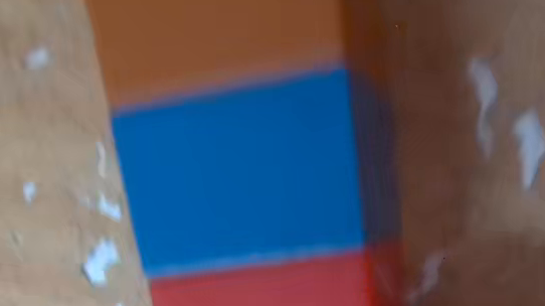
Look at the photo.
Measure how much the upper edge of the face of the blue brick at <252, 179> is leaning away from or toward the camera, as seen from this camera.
away by 3 degrees
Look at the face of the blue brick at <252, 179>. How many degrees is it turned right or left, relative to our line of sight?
left by 21 degrees
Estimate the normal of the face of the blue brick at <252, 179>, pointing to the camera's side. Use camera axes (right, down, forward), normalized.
[-0.33, -0.09, -0.94]
